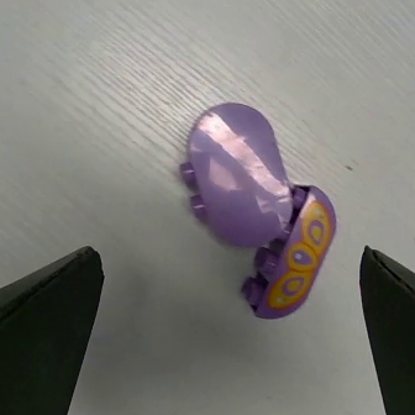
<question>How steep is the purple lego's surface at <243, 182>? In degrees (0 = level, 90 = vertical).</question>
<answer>1 degree</answer>
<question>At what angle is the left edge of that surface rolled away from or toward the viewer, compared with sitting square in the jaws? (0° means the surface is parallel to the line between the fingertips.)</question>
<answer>8 degrees toward</answer>
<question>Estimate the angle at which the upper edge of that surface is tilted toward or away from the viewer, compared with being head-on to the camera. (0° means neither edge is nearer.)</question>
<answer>1 degree toward</answer>
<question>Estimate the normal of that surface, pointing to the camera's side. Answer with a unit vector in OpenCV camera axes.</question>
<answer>(0.05, 0.08, -1.00)</answer>
